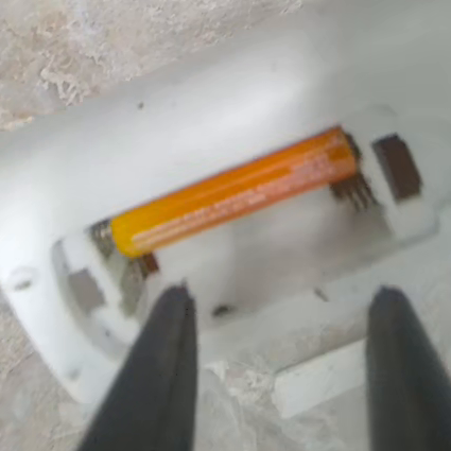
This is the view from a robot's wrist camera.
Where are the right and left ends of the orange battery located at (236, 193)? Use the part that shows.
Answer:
(352, 147) and (113, 243)
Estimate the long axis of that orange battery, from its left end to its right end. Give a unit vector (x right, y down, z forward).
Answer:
(0.89, -0.30, -0.34)
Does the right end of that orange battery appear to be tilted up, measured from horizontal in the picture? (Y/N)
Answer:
Y
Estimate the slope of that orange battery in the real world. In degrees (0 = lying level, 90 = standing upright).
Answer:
28°
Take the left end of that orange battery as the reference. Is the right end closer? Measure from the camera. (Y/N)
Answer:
Y
